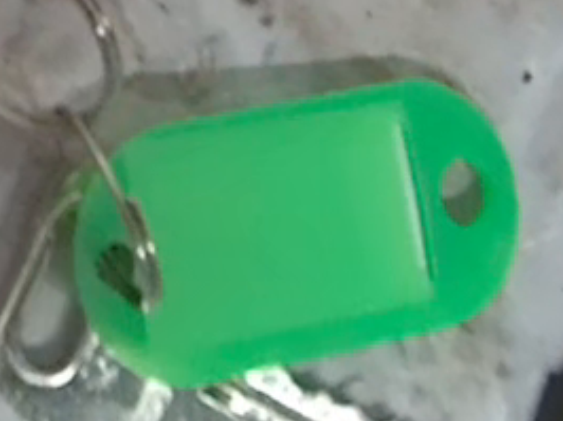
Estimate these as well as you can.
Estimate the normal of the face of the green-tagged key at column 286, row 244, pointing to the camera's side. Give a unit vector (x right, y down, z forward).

x=0.52, y=0.13, z=-0.84

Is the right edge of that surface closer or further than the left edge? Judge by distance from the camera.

Further

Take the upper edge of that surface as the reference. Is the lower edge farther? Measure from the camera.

Yep

